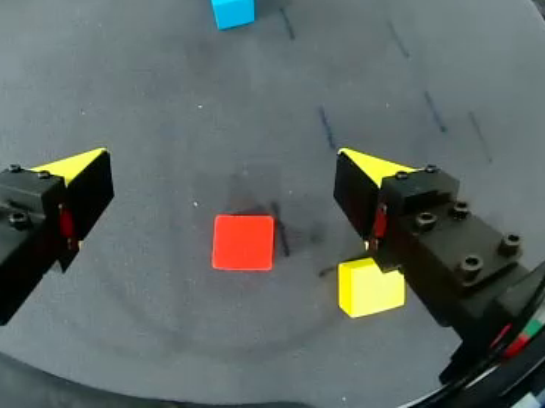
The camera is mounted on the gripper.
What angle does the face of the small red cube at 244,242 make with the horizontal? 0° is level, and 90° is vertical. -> 1°
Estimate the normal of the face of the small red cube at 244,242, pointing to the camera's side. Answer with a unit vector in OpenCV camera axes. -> (0.03, -0.05, -1.00)
